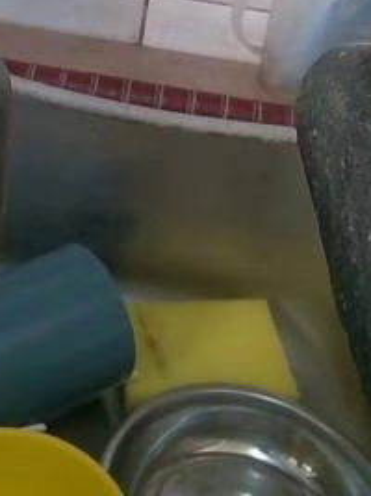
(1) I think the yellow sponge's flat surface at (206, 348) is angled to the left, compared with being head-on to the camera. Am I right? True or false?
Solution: false
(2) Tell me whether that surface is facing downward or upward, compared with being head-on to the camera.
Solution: up
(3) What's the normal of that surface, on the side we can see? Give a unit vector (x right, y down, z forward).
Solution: (0.15, -0.65, -0.75)
